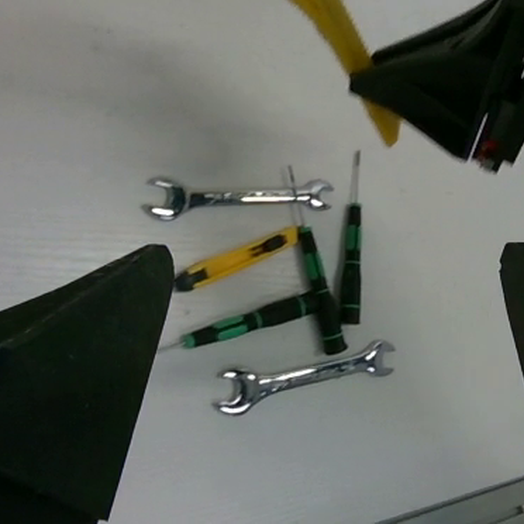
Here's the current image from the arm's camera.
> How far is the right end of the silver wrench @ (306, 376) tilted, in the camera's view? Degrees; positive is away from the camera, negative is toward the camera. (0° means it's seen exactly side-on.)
32
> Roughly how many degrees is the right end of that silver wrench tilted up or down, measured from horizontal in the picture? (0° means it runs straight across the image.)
up by 14 deg
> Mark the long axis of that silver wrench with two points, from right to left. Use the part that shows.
(395, 354) and (213, 398)
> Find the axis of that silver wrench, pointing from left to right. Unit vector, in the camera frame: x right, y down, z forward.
[0.88, -0.07, 0.47]
